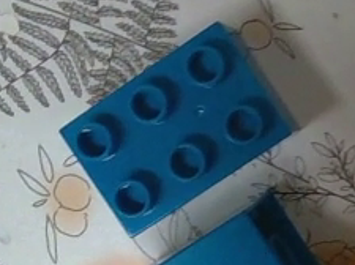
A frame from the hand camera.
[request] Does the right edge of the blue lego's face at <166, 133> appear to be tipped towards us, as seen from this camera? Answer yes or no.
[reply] yes
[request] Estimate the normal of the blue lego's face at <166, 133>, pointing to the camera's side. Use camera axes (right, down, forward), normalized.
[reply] (-0.29, 0.08, -0.95)
